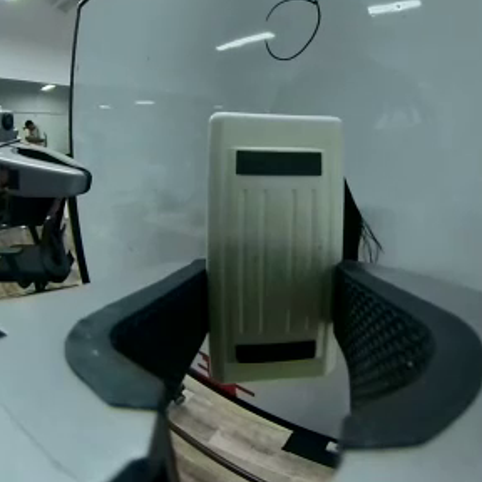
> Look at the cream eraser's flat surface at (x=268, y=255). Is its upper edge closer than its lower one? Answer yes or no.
yes
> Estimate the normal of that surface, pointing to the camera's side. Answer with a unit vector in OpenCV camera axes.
[-0.02, 0.26, -0.96]
